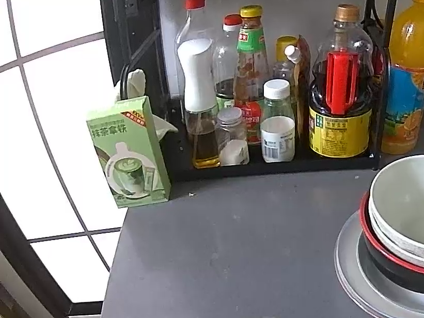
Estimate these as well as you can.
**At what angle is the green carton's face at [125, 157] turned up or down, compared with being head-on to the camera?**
36° down

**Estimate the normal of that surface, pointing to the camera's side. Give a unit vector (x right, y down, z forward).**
(-0.06, 0.58, -0.81)

